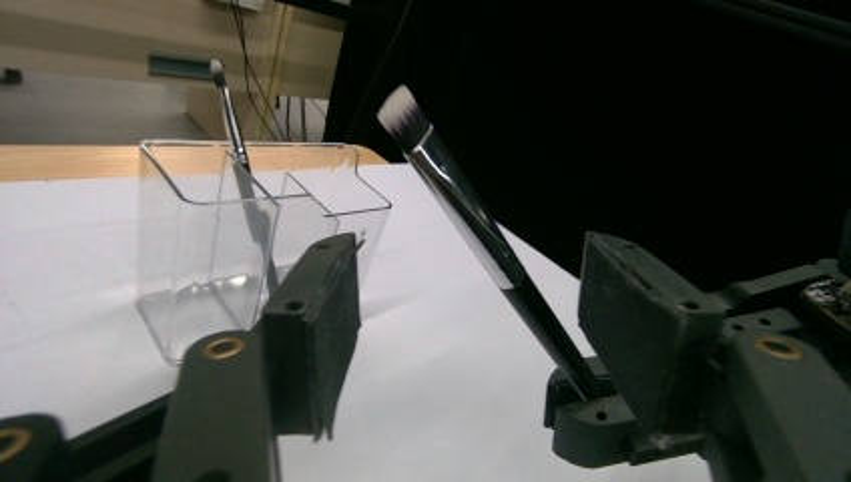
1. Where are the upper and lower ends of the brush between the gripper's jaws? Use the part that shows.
(388, 94) and (593, 399)
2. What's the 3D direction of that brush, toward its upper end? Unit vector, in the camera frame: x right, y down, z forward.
(-0.53, -0.67, -0.53)
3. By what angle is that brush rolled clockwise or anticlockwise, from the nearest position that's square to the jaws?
Anticlockwise by 33°
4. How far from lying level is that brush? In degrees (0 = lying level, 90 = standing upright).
38°
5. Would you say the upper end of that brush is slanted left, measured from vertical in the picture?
Yes
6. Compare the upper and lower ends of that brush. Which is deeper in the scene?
The lower end
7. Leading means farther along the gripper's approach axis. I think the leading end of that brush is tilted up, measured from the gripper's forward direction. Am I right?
No
